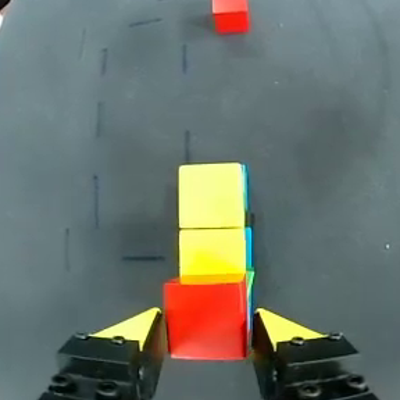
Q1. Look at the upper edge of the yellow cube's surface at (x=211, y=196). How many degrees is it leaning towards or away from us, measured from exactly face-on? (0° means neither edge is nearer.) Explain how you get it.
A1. Normal (right, down, forward): x=-0.16, y=-0.11, z=-0.98
Result: away from us by 7 degrees

